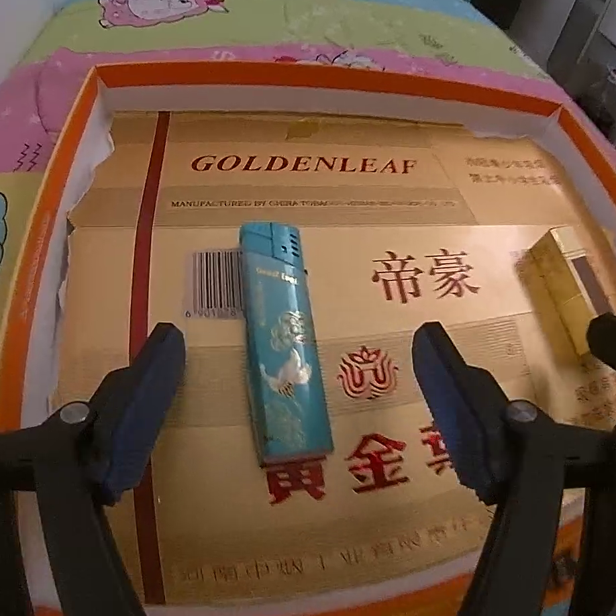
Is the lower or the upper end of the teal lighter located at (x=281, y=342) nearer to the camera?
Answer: Lower
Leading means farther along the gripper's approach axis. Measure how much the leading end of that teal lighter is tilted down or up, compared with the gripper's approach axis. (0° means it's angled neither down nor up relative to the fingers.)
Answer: Up by 41 degrees
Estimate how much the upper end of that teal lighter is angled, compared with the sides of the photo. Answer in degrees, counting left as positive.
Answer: 6
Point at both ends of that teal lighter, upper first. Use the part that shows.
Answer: (x=269, y=220) and (x=295, y=462)
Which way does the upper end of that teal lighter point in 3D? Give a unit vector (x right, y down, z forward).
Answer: (-0.12, -0.93, 0.35)
